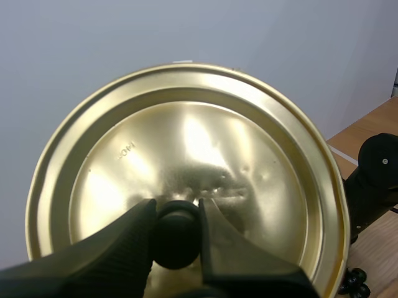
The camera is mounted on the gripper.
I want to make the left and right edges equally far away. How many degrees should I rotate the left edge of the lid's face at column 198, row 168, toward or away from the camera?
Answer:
Turn it 4° toward the camera
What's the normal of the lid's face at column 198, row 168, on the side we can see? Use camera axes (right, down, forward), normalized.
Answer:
[-0.08, 0.00, -1.00]
